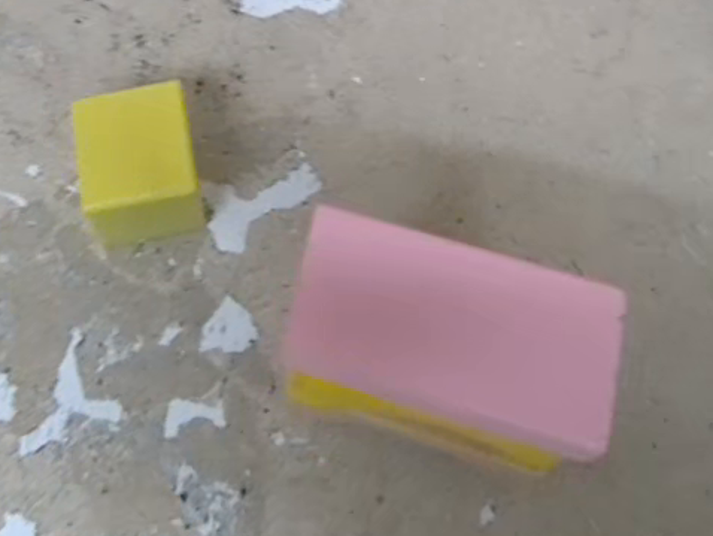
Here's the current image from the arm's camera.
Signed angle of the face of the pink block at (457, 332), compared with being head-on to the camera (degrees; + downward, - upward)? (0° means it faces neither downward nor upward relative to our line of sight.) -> -12
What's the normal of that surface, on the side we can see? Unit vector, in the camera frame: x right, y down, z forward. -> (0.07, -0.25, -0.96)
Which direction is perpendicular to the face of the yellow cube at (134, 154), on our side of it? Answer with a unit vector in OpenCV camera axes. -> (0.05, -0.25, -0.97)
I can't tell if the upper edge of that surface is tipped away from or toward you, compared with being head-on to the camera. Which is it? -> Away
